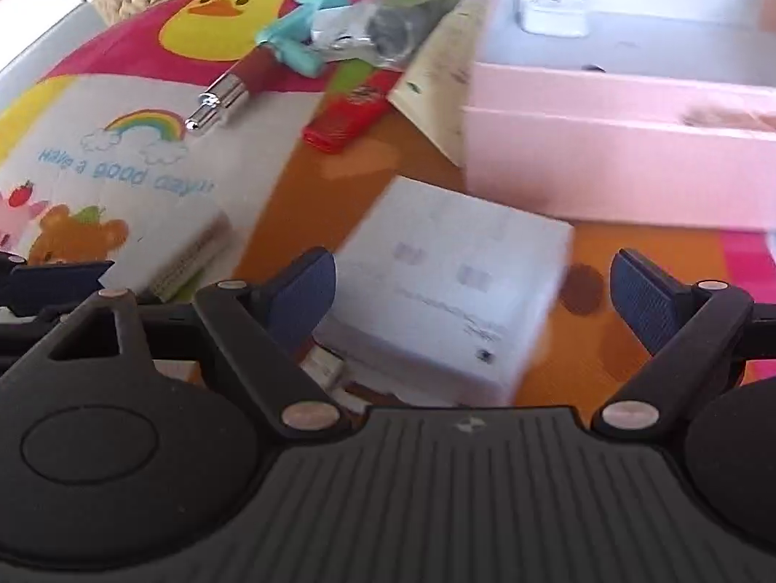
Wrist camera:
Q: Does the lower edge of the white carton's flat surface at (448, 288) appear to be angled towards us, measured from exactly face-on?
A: Yes.
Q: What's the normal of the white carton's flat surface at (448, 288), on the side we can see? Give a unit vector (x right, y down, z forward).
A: (-0.11, -0.58, -0.81)
